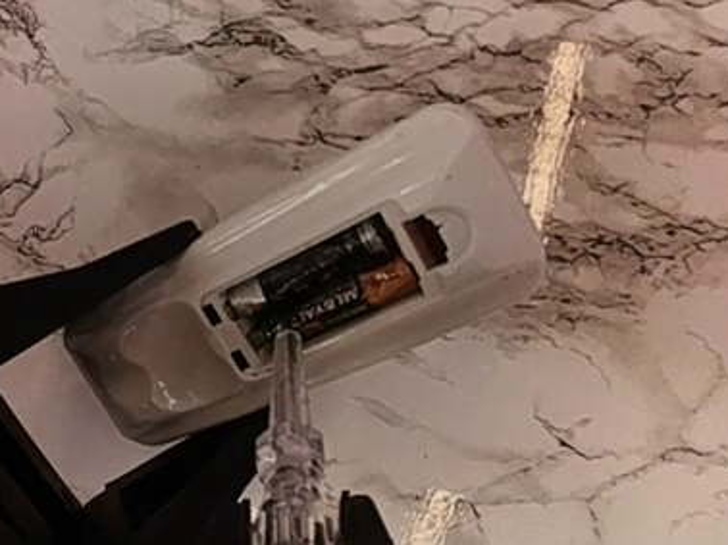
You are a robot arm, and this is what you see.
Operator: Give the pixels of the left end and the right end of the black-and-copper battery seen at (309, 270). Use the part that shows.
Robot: (228, 307) and (389, 231)
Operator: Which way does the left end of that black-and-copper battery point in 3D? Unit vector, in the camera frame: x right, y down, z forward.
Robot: x=-0.86, y=0.40, z=0.32
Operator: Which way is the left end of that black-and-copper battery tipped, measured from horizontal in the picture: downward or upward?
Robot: down
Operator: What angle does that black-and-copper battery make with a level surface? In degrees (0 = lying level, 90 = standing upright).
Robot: 10 degrees
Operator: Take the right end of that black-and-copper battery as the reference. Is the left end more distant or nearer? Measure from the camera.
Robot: more distant
